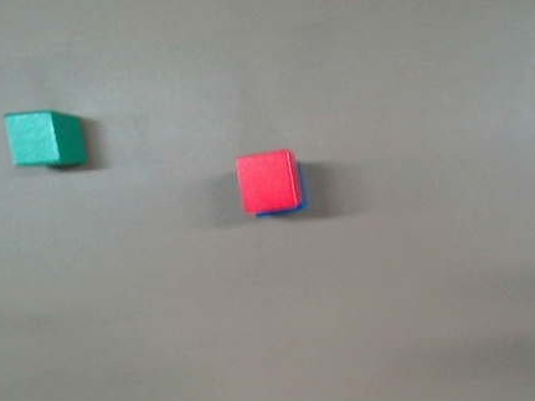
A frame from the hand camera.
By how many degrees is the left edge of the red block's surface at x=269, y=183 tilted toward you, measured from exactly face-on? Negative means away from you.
-15
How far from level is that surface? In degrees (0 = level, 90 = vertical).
8°
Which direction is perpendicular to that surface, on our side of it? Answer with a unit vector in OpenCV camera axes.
(-0.27, 0.11, -0.96)
